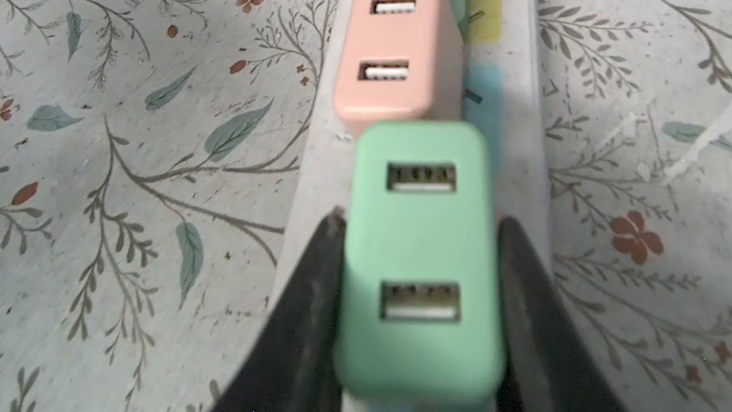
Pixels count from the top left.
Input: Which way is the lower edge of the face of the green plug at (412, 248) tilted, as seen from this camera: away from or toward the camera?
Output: Toward the camera.
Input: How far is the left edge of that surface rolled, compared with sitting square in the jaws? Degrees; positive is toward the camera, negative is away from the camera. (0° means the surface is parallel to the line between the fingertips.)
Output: 0
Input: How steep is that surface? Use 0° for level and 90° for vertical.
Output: 13 deg.
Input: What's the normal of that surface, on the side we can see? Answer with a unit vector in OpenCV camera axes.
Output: x=-0.09, y=-0.31, z=-0.95
